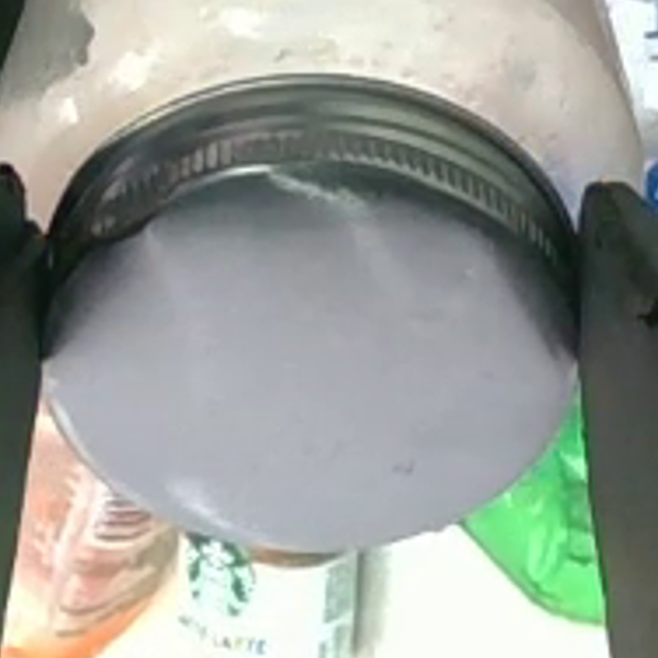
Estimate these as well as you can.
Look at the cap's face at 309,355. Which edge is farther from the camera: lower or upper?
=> the lower edge
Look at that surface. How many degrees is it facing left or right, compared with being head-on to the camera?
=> 0 degrees
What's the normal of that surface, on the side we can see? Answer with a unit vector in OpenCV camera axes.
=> (0.01, 0.65, -0.76)
